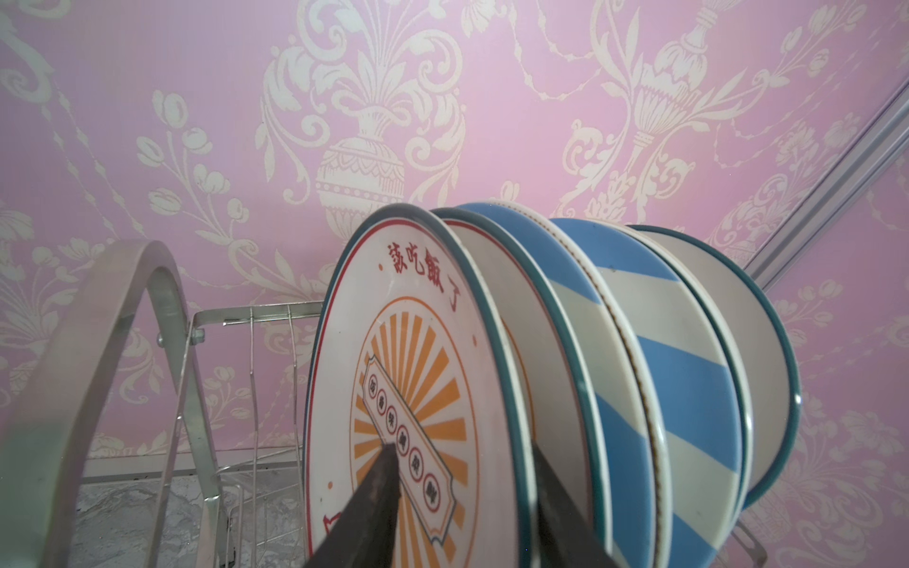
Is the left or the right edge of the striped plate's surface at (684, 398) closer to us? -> right
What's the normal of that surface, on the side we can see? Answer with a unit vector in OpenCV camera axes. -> x=-0.77, y=-0.17, z=-0.61
